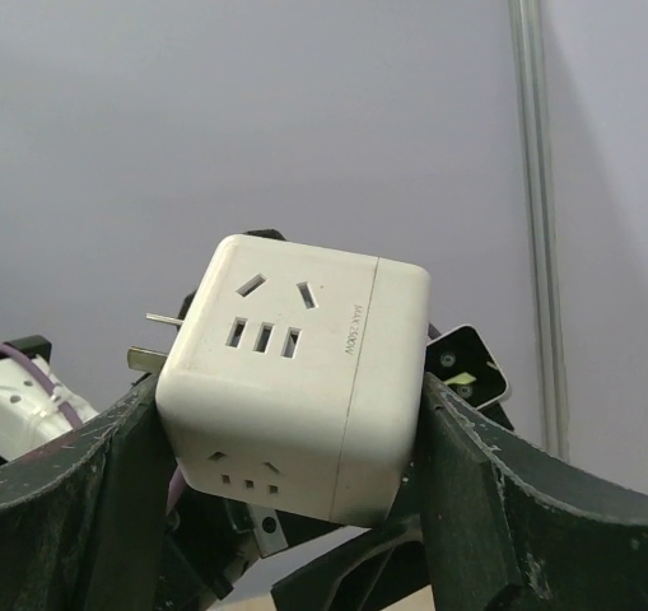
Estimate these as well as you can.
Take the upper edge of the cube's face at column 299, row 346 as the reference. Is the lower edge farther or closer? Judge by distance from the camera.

Closer.

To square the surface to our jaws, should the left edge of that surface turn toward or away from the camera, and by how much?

0°.

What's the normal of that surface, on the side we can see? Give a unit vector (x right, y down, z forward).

[0.02, -0.64, -0.77]

